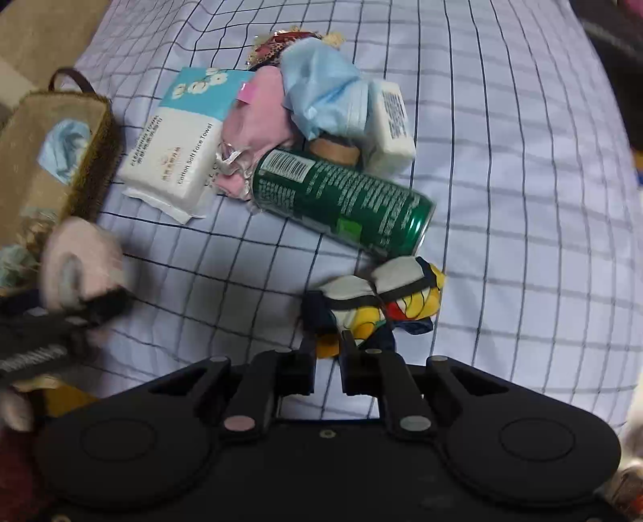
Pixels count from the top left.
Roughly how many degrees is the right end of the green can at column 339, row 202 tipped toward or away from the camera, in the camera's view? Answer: 20° toward.
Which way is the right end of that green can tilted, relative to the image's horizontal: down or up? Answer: Down.
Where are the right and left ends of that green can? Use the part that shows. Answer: column 423, row 237 and column 254, row 171
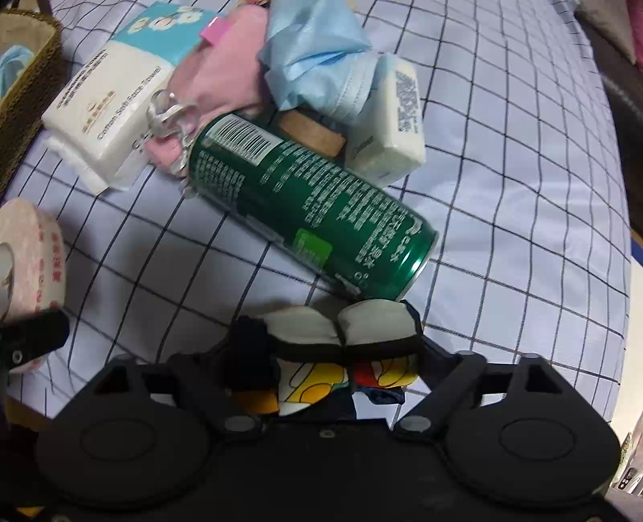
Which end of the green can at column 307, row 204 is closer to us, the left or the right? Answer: Right.
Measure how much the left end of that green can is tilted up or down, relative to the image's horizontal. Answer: 31° up.
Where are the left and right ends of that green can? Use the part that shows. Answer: column 195, row 139 and column 418, row 275
